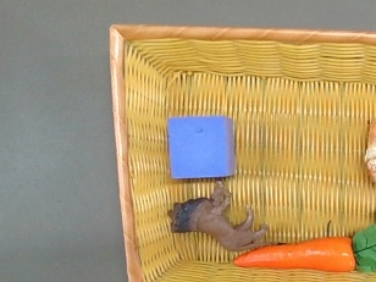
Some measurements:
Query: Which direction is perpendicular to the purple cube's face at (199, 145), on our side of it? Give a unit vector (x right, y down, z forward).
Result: (-0.20, -0.08, -0.98)
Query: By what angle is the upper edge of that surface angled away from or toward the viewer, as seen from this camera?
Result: 4 deg away.
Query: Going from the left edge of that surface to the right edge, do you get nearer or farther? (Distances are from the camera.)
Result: Nearer.
